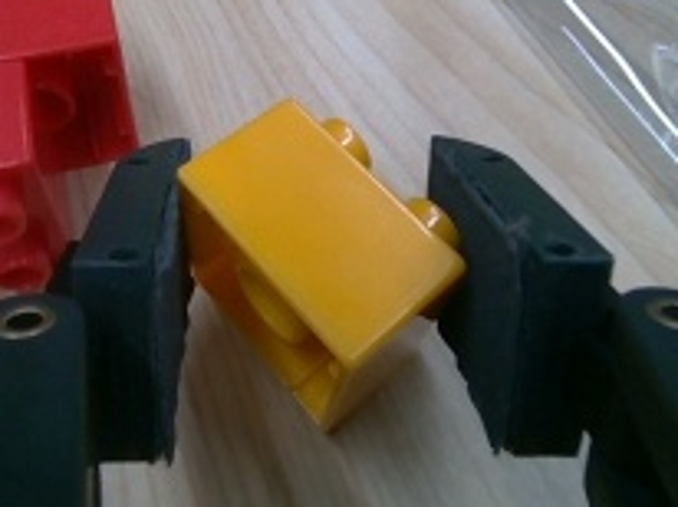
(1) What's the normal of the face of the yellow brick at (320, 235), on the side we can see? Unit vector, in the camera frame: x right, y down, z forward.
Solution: (0.13, -0.40, -0.91)
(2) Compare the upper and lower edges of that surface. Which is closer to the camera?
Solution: Lower
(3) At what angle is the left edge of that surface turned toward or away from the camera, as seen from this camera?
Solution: Toward by 7 degrees
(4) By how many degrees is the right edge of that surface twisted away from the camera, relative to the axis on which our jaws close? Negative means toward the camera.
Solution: 1
